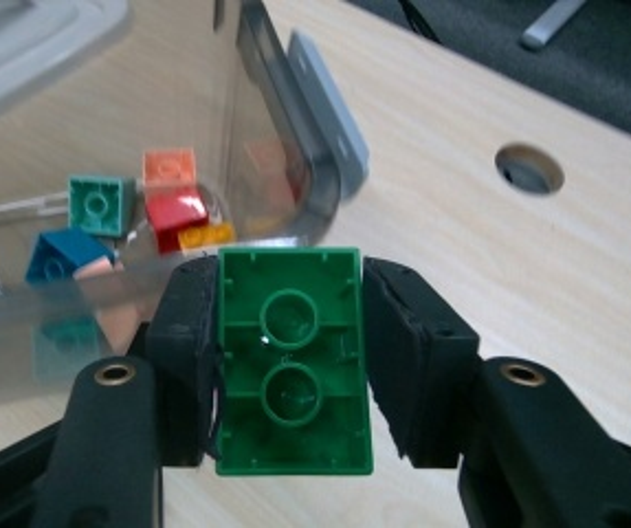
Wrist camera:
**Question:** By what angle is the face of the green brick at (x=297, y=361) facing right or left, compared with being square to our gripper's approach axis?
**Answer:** Left by 2 degrees.

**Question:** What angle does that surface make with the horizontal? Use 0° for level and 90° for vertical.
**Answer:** 15 degrees.

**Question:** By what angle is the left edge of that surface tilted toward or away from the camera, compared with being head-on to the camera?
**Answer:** Toward the camera by 5 degrees.

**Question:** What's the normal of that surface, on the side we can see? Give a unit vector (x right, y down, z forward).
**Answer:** [0.11, -0.26, -0.96]

